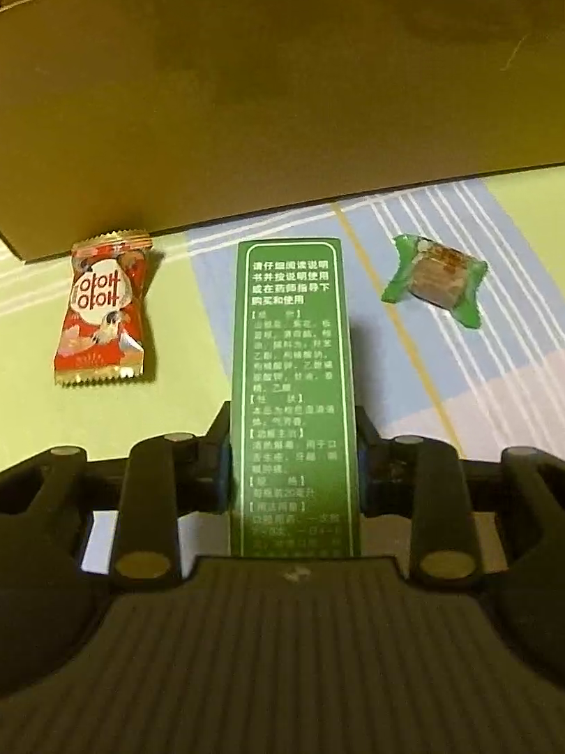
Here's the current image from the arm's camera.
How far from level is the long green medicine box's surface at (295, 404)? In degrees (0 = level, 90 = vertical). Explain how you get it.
Normal (right, down, forward): x=-0.03, y=-0.35, z=-0.94
Up: x=-0.06, y=-0.35, z=-0.94
Result: 2°.

